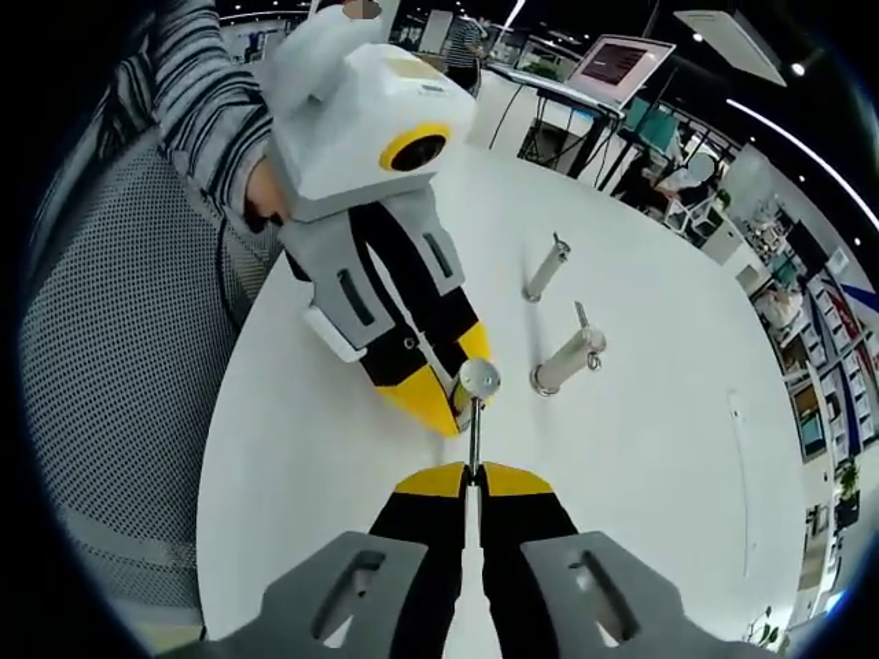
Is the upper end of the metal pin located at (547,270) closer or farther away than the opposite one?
Closer.
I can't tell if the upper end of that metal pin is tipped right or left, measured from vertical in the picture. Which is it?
Right.
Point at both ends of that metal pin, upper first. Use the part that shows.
(567,241) and (527,299)
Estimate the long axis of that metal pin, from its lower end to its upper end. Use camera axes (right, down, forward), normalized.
[0.22, -0.54, -0.81]
